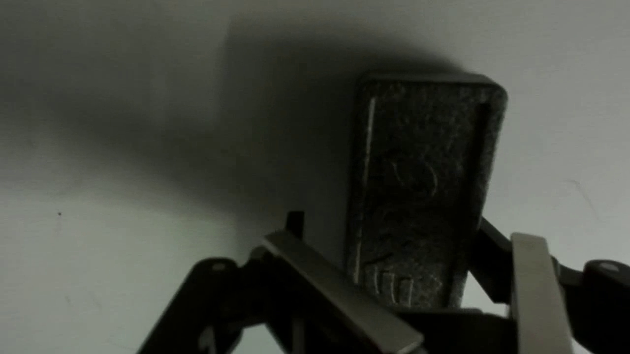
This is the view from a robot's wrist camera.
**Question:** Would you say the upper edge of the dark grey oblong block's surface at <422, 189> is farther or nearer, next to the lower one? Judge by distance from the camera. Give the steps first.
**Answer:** Normal (right, down, forward): (-0.15, 0.35, -0.92)
Result: nearer

